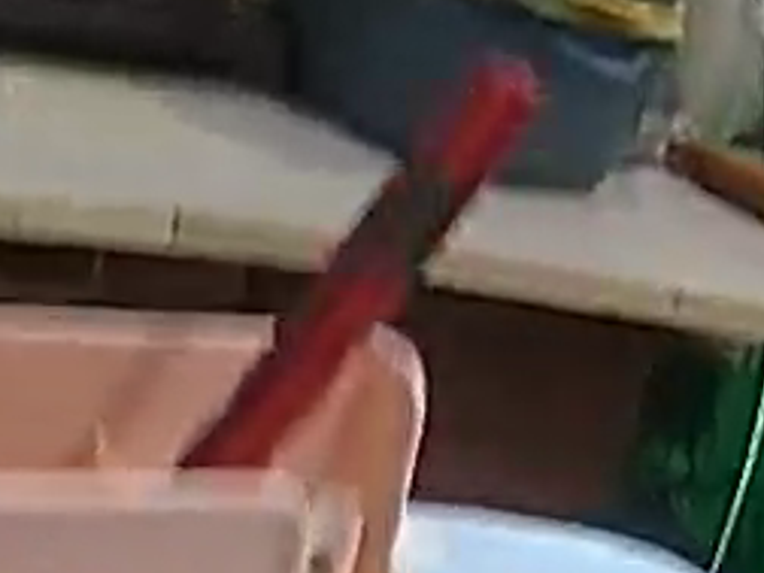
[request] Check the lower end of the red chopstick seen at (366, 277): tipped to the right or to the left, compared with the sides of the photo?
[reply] left
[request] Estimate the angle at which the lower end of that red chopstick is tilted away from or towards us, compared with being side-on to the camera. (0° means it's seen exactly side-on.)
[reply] 16° away
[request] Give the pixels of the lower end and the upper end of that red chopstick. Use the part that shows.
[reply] (201, 484) and (524, 66)
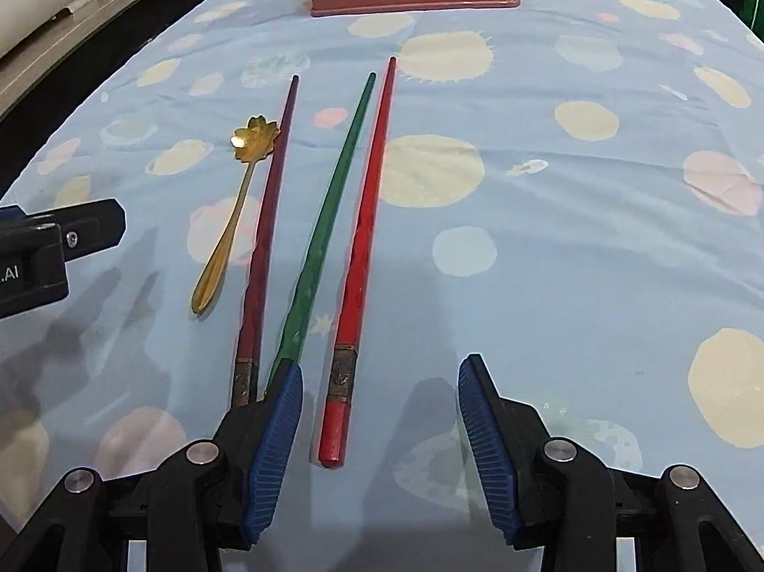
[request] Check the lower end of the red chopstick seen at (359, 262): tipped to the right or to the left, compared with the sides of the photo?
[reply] left
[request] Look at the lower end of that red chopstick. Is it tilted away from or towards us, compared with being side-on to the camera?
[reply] towards
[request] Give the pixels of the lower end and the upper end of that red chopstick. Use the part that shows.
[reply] (328, 468) and (393, 57)
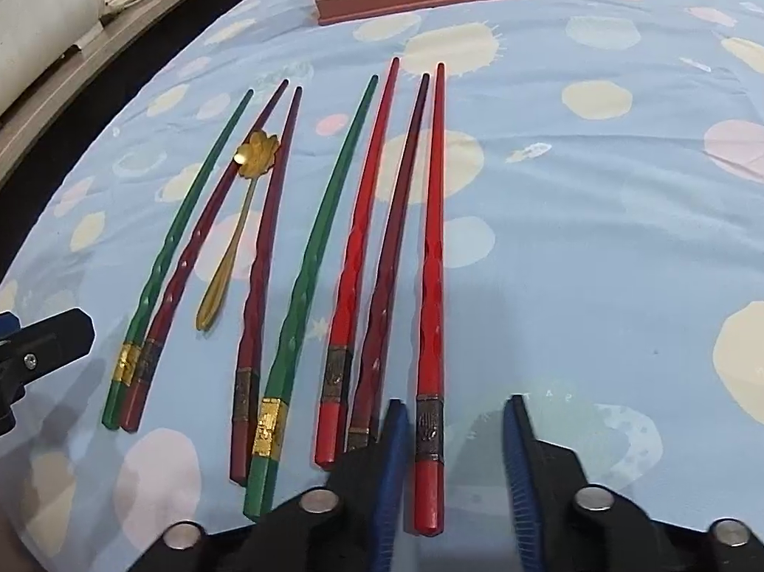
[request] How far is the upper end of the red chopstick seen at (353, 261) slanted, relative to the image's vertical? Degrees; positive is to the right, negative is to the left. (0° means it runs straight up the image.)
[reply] 9
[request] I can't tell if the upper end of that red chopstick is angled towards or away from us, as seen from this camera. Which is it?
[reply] away
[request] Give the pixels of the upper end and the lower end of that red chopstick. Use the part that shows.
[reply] (395, 57) and (327, 468)
